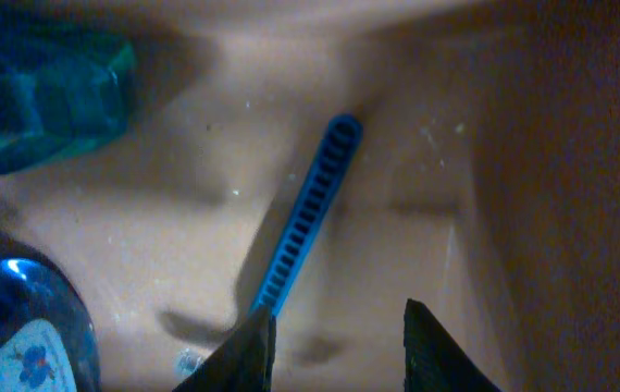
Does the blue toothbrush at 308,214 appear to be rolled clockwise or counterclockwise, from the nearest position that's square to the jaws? Clockwise
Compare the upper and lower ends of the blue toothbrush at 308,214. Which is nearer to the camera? The upper end
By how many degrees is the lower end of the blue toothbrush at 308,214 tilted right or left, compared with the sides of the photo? Left by 23°
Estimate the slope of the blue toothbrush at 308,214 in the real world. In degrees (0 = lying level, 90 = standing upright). 1°
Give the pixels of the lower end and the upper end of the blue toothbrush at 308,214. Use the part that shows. 263,317 and 351,115
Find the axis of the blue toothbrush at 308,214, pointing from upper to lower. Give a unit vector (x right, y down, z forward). (-0.38, 0.88, 0.27)
